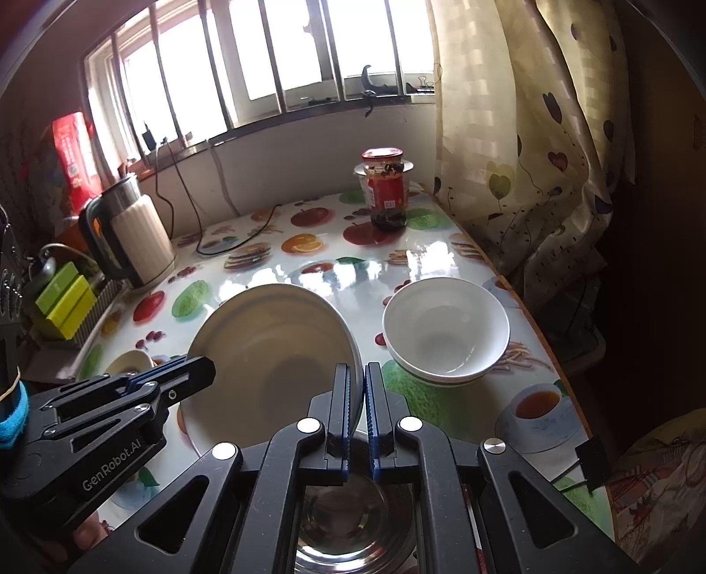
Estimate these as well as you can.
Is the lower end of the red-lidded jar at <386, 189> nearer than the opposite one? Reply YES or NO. NO
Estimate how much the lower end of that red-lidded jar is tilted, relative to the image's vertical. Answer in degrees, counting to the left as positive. -6
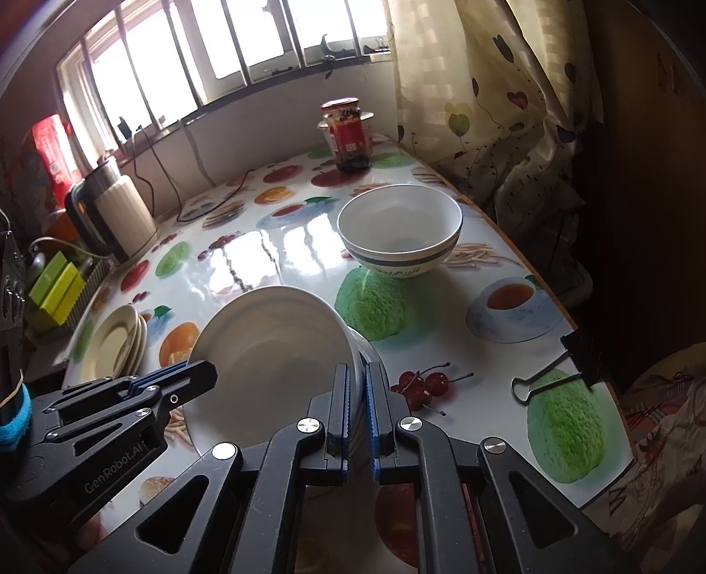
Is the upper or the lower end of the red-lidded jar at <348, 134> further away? Lower.
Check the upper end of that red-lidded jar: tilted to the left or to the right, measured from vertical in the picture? Left.
